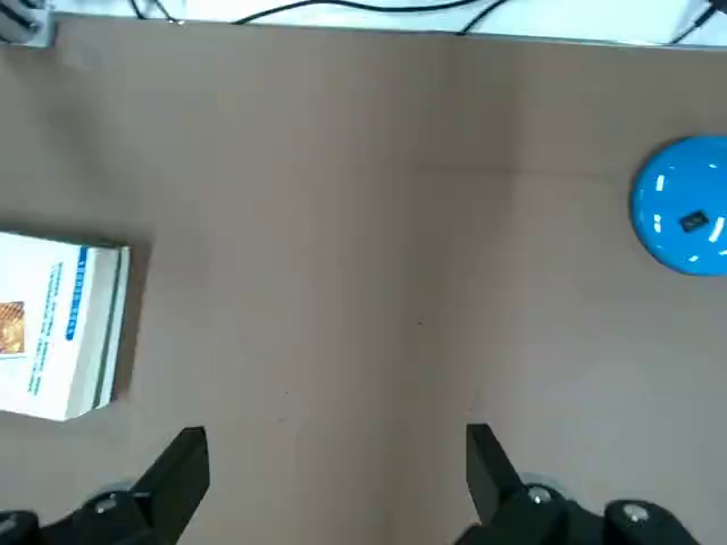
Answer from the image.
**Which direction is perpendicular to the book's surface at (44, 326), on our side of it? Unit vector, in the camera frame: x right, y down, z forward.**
(-0.02, -0.04, -1.00)

